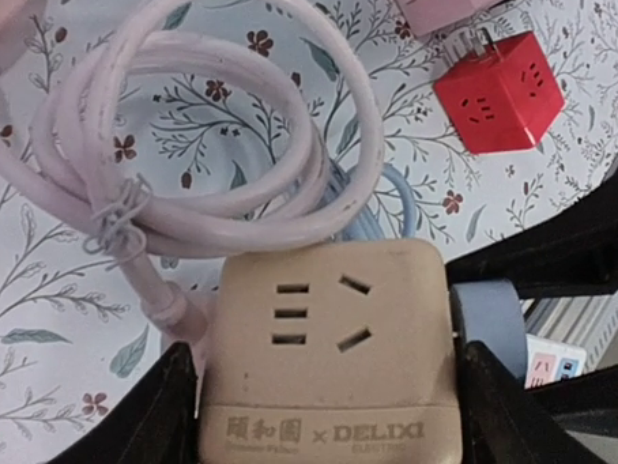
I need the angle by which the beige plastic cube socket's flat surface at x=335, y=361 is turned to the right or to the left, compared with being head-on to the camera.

Left by 7°

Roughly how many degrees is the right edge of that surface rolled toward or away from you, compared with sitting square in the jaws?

Toward by 8°

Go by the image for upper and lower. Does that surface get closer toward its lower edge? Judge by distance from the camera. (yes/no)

Yes

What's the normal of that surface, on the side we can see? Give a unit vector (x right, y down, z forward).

(-0.16, -0.55, -0.82)

